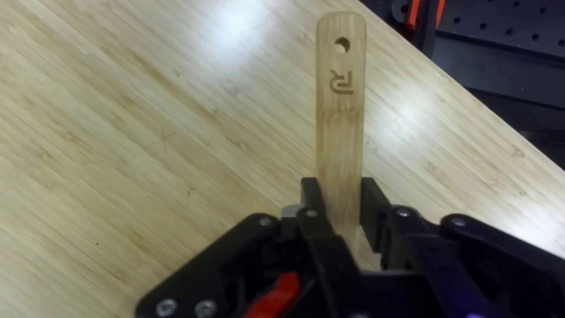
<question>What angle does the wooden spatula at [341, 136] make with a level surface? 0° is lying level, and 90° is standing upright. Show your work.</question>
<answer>Ends: lower [341, 255]; upper [340, 12]
Axis, upper to lower (right, down, forward): [0.04, 0.98, 0.17]
Up: [-0.02, 0.08, -1.00]
Result: 5°</answer>
